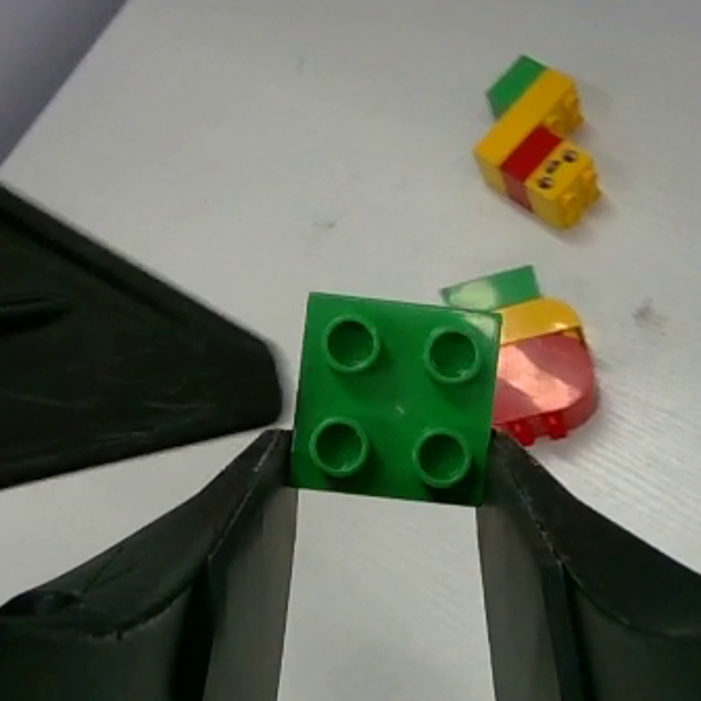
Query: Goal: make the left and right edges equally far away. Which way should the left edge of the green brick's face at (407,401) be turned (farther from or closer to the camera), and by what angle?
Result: Turn it 4° farther from the camera
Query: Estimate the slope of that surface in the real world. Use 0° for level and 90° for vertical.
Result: 29°
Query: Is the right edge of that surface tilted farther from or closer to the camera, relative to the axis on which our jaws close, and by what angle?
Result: 3° farther from the camera
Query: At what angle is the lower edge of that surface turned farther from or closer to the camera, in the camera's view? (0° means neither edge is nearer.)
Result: 1° closer to the camera
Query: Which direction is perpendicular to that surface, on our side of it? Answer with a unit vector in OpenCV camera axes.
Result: x=0.00, y=-0.07, z=-1.00
